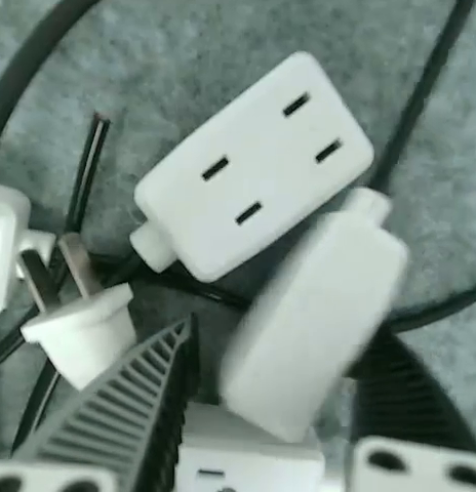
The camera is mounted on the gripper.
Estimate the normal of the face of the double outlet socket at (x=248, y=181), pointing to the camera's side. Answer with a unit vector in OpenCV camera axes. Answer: (0.05, 0.22, -0.97)
